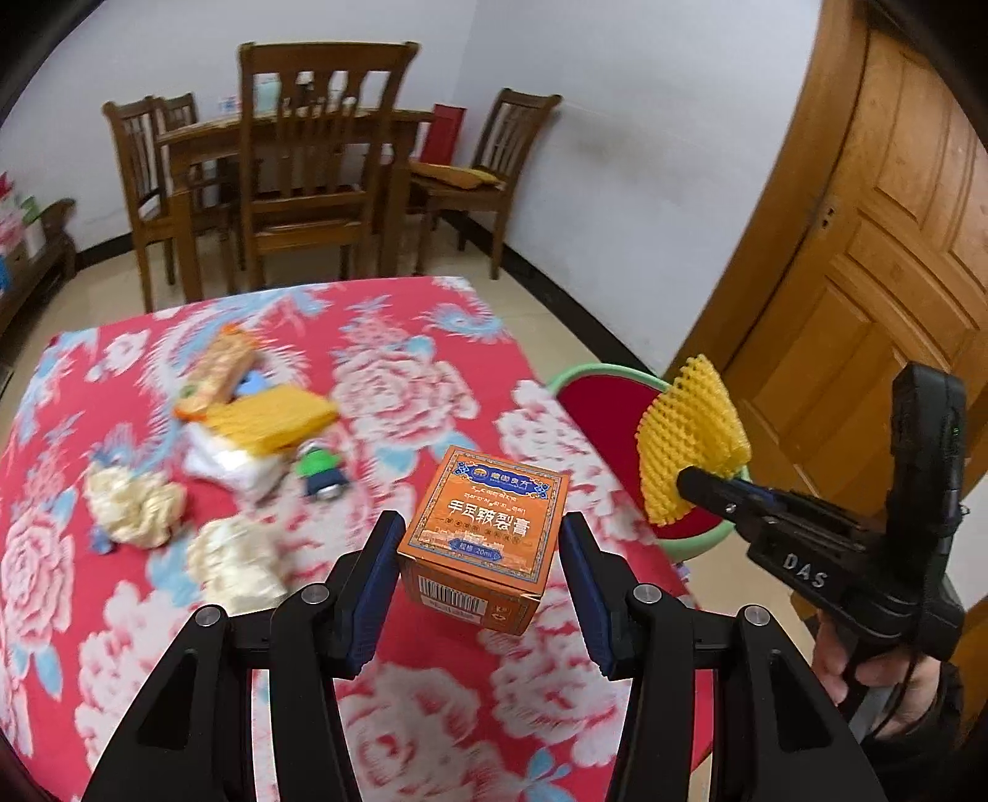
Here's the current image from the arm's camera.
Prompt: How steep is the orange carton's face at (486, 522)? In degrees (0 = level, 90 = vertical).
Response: 8 degrees

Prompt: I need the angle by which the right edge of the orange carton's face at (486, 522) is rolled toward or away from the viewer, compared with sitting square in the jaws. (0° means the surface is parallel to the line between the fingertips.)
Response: away by 5 degrees

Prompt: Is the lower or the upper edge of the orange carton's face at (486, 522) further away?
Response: upper

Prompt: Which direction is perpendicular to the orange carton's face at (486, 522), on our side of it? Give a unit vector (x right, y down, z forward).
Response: [0.11, -0.74, -0.67]

